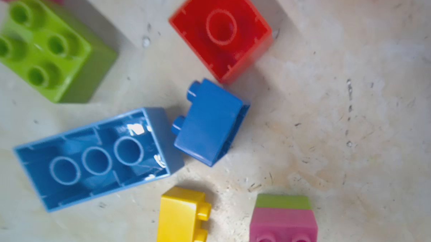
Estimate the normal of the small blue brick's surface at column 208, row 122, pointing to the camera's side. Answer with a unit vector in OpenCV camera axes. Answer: x=-0.27, y=0.07, z=-0.96
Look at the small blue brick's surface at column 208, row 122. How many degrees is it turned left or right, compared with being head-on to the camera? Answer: Left by 17°
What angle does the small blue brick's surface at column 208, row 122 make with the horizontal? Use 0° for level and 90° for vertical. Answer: 1°
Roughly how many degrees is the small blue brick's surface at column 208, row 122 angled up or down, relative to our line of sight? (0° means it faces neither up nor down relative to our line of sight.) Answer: Down by 5°
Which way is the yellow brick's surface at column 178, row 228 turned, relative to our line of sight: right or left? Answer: Left
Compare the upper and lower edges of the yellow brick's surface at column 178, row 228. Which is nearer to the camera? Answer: Upper
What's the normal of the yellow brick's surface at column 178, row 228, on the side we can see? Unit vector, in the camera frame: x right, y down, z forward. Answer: x=-0.24, y=0.08, z=-0.97
